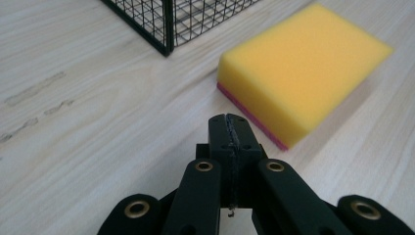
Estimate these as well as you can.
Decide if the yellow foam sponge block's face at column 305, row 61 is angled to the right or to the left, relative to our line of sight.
To the right.
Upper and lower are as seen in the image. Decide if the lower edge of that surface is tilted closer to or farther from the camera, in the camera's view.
Closer to the camera.
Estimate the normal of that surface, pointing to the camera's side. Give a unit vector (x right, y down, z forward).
x=0.08, y=-0.49, z=-0.87
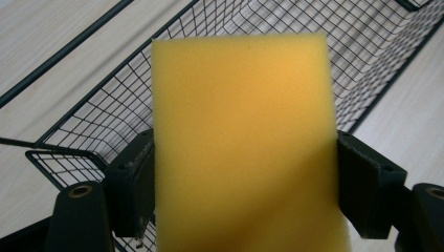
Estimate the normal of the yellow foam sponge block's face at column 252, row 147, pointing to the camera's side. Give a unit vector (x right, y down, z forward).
x=0.05, y=-0.04, z=-1.00
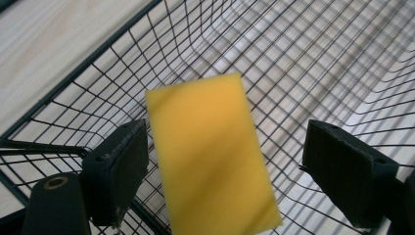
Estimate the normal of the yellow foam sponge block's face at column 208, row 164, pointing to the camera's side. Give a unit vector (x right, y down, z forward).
x=0.02, y=-0.20, z=-0.98
